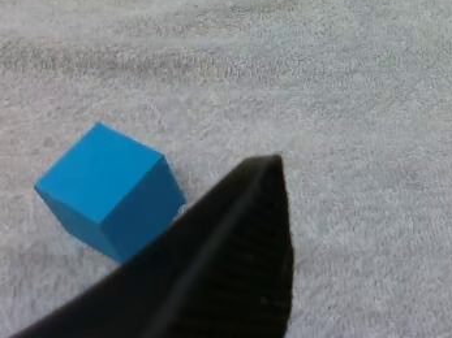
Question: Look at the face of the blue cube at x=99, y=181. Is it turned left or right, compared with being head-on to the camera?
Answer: left

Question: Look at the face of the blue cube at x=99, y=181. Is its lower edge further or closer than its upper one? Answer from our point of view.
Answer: closer

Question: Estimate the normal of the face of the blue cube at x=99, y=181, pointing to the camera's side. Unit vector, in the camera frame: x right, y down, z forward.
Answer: x=-0.21, y=-0.55, z=-0.81

